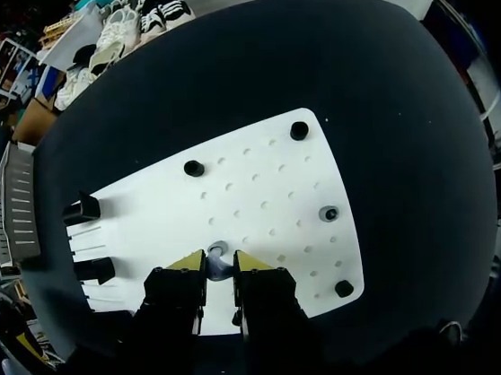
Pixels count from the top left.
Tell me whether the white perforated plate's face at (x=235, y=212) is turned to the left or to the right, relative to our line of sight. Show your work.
Normal (right, down, forward): [-0.10, -0.08, -0.99]
Result: To the left.
